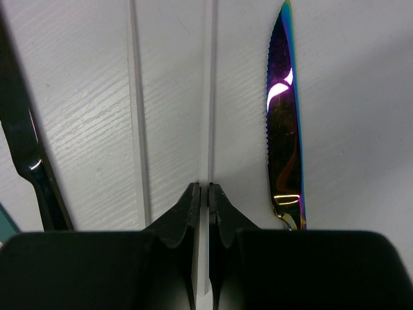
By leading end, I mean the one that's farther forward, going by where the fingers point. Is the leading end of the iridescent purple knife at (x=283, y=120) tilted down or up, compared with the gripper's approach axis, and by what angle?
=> up by 49 degrees
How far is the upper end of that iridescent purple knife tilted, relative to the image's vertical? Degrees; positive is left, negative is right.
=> 1
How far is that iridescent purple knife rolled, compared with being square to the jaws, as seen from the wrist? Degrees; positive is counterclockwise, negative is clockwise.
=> 4
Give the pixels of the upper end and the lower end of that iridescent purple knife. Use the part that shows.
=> (x=280, y=1) and (x=285, y=229)
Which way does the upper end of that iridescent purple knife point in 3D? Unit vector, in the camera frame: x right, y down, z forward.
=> (-0.06, -0.99, -0.14)
